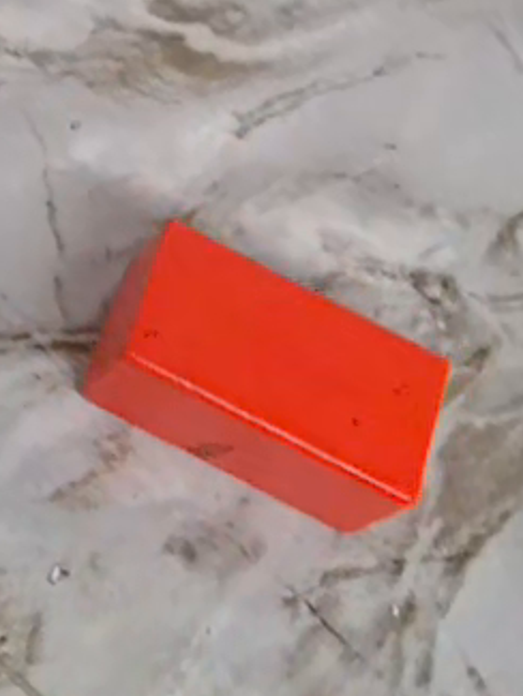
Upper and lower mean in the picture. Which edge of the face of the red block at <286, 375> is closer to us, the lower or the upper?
lower
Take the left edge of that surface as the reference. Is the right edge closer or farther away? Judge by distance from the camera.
farther away
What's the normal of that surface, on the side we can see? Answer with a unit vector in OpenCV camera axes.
[0.36, -0.29, -0.89]
